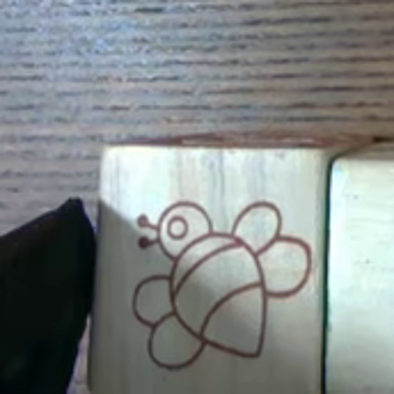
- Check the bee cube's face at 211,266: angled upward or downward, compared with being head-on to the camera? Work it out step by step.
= Normal (right, down, forward): x=-0.41, y=0.10, z=-0.91
Result: Downward
